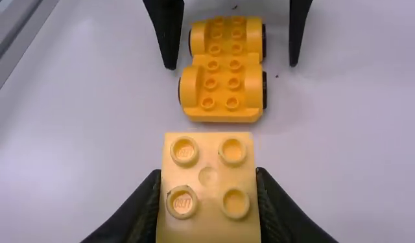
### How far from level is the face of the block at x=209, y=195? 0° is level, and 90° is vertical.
7 deg

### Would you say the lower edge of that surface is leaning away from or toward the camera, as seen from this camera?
toward

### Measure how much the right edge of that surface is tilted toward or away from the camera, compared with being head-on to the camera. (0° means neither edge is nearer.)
toward by 4 deg

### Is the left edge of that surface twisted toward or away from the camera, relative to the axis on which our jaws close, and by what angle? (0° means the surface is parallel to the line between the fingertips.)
away by 4 deg

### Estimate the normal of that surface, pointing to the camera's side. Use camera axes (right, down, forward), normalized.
x=-0.08, y=-0.40, z=-0.91

